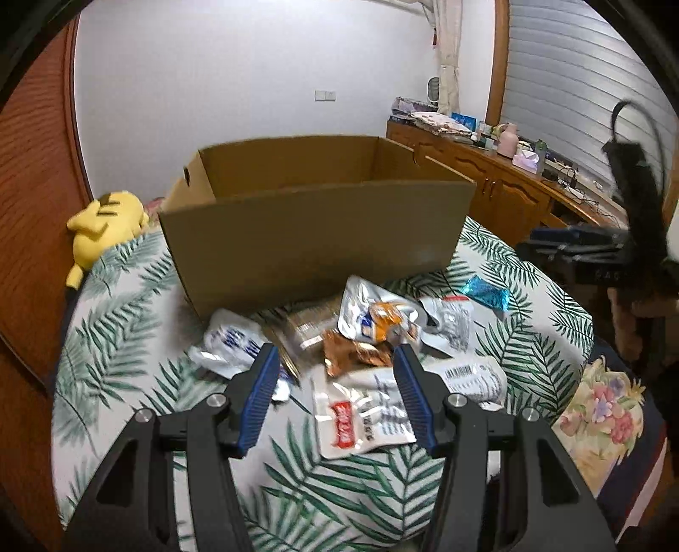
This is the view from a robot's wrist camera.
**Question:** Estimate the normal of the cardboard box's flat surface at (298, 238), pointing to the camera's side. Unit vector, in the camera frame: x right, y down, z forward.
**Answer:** x=0.35, y=0.65, z=-0.67

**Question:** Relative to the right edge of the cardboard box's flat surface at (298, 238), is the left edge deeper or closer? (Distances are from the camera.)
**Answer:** Closer

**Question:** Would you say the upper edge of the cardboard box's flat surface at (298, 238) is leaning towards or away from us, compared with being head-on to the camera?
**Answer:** Towards us

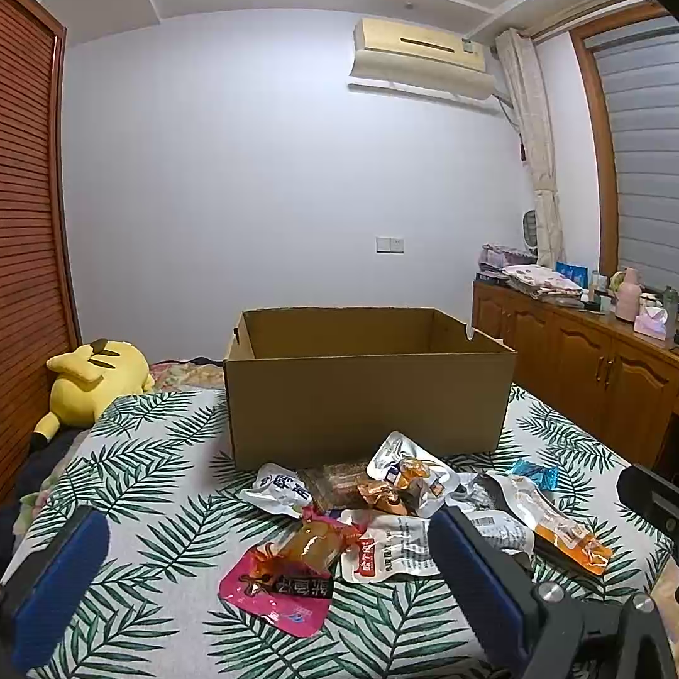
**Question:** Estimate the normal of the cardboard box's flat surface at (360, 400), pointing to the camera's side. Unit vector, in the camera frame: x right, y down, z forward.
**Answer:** x=0.17, y=0.30, z=-0.94

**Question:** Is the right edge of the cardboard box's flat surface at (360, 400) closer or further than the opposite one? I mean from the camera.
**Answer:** Further

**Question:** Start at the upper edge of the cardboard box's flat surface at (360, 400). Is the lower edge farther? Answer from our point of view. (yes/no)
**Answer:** Yes

